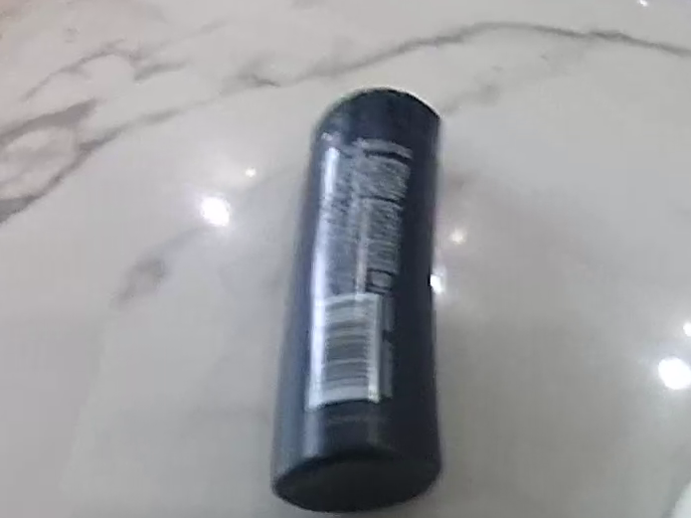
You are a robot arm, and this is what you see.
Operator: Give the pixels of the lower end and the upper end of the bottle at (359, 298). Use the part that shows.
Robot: (355, 511) and (383, 89)
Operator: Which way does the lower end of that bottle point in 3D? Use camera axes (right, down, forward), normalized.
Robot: (-0.04, 0.75, -0.66)
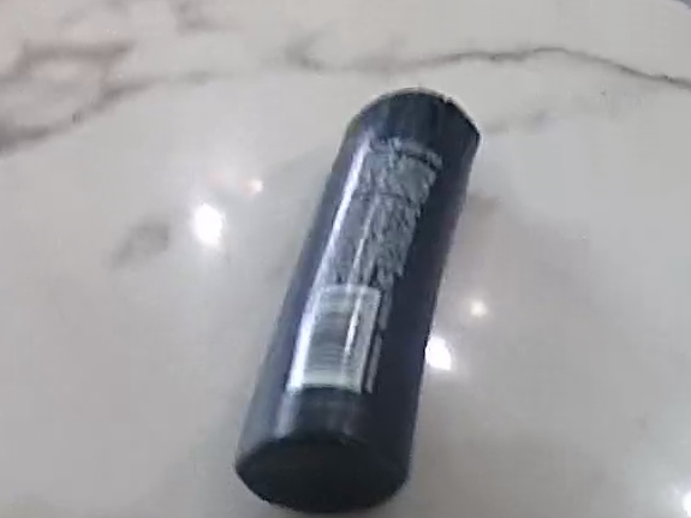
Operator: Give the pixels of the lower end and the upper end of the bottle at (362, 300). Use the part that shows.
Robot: (310, 513) and (435, 94)
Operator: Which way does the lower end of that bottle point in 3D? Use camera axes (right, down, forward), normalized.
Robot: (-0.20, 0.69, -0.69)
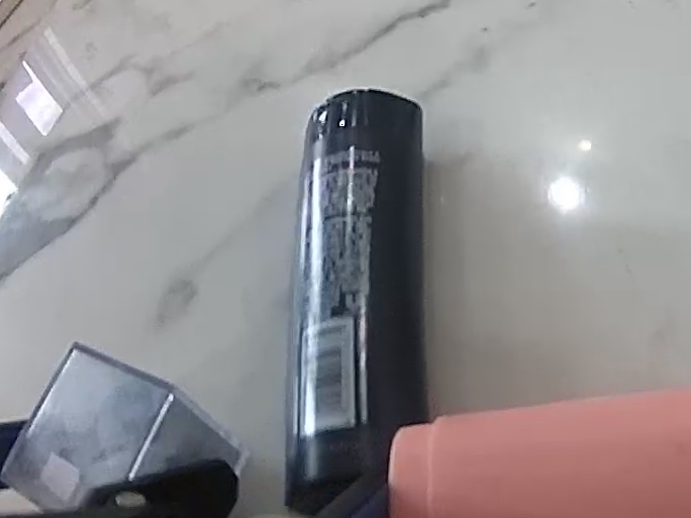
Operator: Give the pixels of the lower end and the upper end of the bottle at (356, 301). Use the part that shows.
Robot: (353, 514) and (370, 89)
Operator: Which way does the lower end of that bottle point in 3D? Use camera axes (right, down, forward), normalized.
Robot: (-0.05, 0.81, -0.58)
